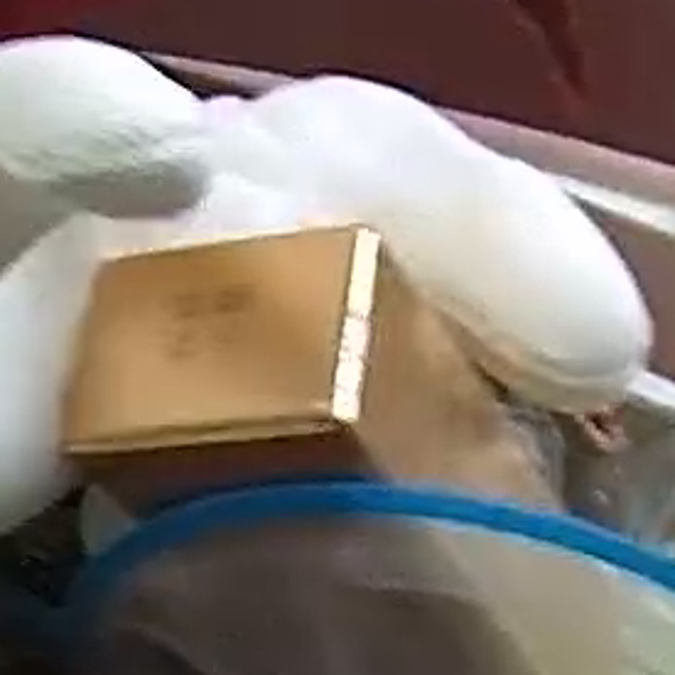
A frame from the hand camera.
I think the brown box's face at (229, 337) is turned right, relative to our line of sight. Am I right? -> No.
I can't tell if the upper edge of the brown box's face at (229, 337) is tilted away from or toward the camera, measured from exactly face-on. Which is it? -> Away.
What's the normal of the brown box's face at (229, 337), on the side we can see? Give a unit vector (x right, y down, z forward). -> [-0.31, -0.53, -0.79]
